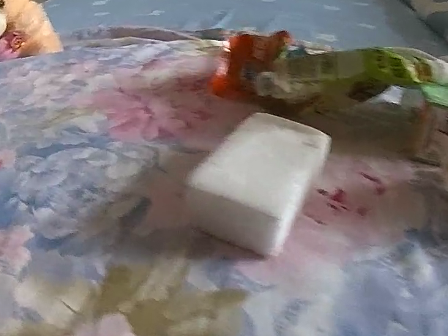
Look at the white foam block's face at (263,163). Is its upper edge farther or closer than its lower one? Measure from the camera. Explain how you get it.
Normal (right, down, forward): x=0.01, y=-0.78, z=-0.62
Result: farther
